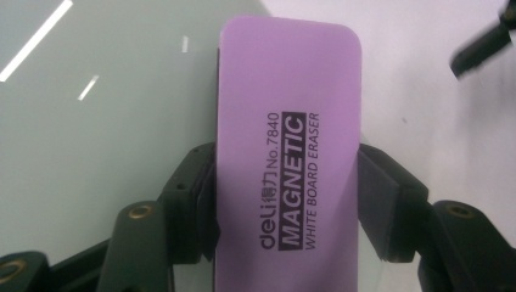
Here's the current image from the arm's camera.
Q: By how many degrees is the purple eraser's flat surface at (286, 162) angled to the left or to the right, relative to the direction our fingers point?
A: to the right by 8°
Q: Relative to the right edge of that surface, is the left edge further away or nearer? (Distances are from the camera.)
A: nearer
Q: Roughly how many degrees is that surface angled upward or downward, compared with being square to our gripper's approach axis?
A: upward by 19°
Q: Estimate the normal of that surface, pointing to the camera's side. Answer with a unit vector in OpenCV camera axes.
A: x=0.13, y=-0.02, z=-0.99
